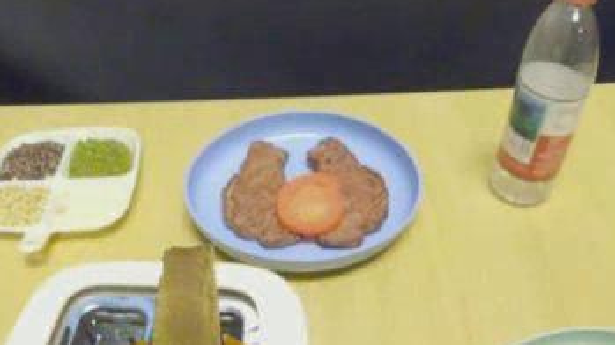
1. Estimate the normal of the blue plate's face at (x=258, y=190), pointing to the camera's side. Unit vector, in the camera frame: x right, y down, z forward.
x=0.01, y=-0.72, z=-0.69
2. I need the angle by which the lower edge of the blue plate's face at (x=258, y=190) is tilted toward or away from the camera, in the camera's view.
44° toward
